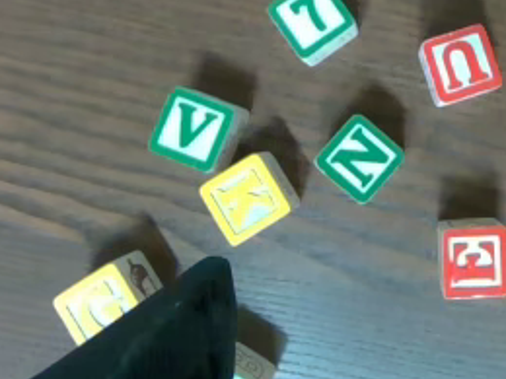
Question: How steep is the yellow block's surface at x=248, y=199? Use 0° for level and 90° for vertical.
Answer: 1 degree.

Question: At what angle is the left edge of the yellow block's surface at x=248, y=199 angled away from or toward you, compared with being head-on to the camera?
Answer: Away by 12 degrees.

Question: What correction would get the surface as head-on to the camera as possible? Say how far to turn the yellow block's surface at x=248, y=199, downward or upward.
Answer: Turn it up by 7 degrees.

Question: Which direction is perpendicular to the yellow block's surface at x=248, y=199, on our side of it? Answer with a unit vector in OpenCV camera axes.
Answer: [-0.19, 0.10, -0.98]

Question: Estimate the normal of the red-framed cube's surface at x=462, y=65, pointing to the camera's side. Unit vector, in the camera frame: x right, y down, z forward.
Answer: [-0.21, 0.10, -0.97]

